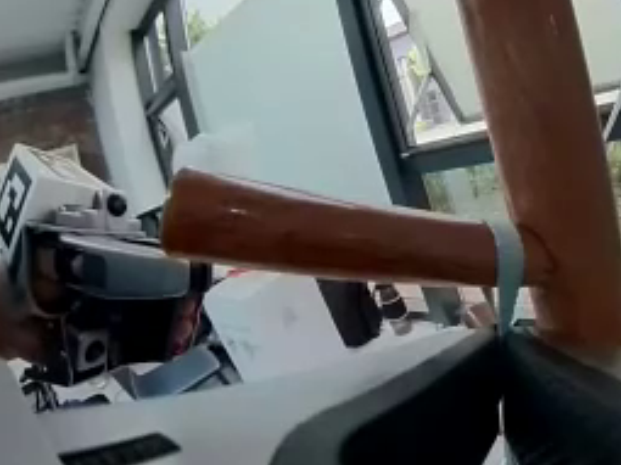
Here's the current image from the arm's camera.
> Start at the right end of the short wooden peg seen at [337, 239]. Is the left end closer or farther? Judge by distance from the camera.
closer
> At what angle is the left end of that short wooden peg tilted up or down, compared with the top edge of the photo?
up by 7 degrees
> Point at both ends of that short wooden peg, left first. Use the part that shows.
[164, 214] and [497, 252]
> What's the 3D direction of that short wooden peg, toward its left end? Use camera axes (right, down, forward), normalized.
(-0.99, -0.13, -0.08)
